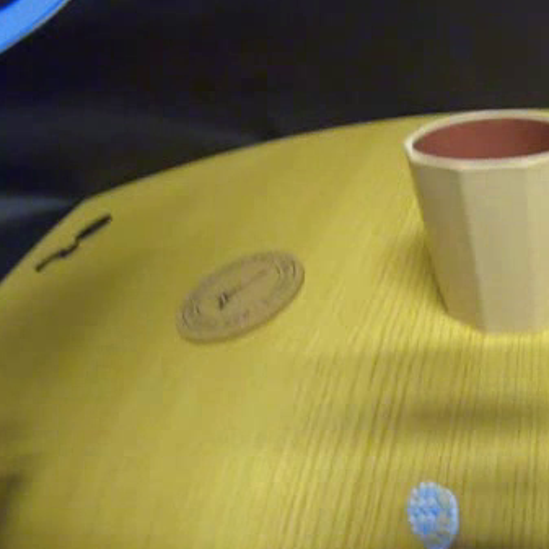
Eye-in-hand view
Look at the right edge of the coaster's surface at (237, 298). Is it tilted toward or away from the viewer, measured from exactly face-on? Toward the viewer
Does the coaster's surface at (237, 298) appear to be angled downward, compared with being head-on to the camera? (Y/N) N
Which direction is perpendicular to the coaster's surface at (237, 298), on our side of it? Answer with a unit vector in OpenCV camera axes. x=-0.40, y=-0.77, z=-0.50
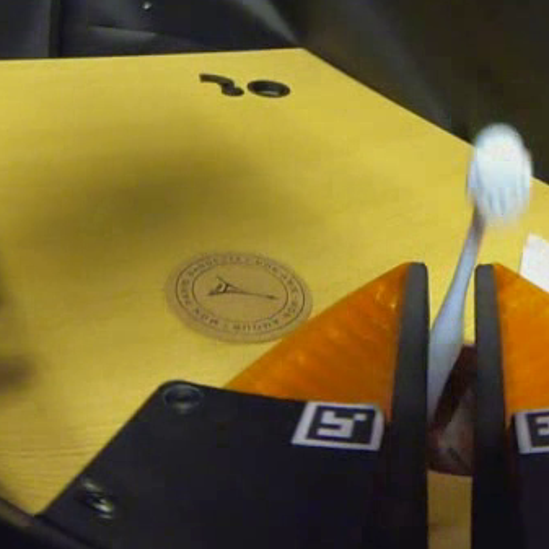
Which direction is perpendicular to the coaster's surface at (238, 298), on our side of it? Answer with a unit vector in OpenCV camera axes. x=0.03, y=-0.72, z=-0.70
